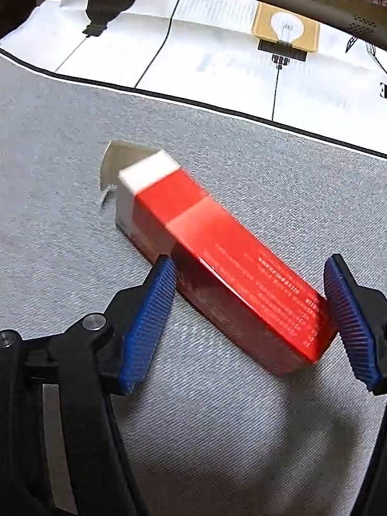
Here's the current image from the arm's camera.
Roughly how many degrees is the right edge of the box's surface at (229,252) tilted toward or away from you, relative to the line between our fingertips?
away by 12°
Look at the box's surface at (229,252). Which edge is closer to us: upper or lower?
lower
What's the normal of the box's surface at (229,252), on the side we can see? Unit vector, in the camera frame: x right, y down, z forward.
[0.06, -0.37, -0.93]
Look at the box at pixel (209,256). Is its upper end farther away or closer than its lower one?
farther away
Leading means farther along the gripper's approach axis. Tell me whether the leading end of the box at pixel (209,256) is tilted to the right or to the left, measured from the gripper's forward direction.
left
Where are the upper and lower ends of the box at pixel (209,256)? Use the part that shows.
(111,143) and (316,360)
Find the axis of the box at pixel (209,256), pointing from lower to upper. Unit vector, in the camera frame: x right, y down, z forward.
[-0.65, -0.72, 0.22]
